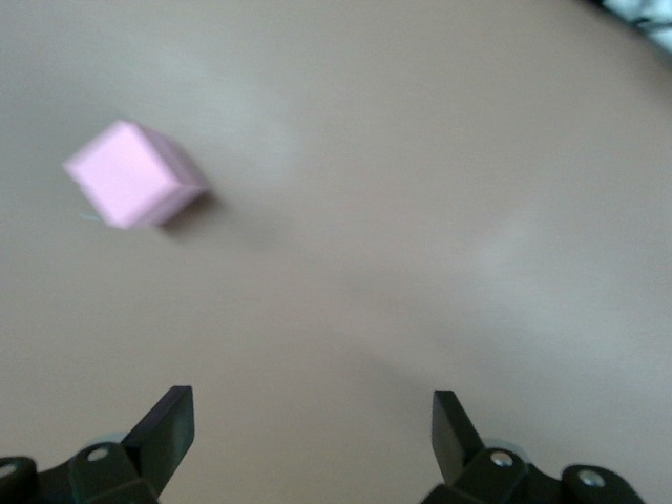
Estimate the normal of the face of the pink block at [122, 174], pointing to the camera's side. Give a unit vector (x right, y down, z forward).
(-0.07, 0.10, -0.99)
